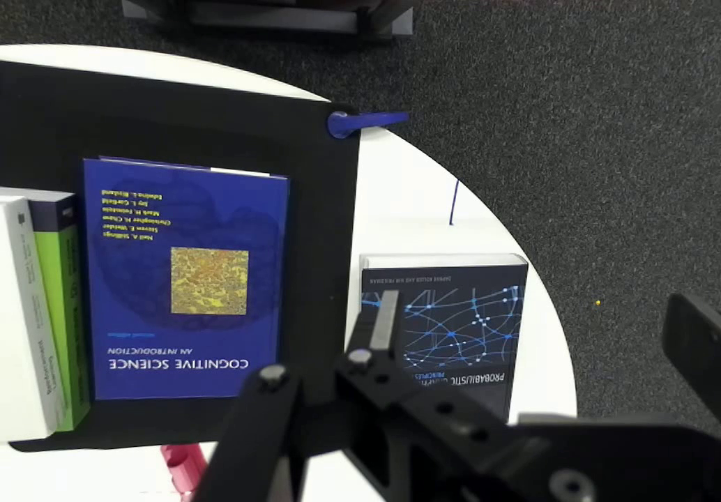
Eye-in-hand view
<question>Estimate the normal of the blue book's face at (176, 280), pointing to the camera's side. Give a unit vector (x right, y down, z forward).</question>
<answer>(0.12, 0.30, -0.95)</answer>
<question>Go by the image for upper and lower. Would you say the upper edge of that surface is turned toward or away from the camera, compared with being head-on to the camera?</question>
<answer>toward</answer>
